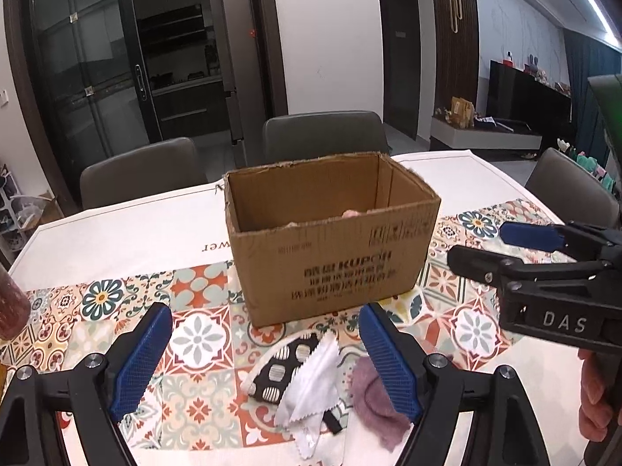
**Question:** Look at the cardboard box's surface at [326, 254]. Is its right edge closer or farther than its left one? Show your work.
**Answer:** Normal (right, down, forward): x=0.26, y=0.60, z=-0.76
Result: Farther

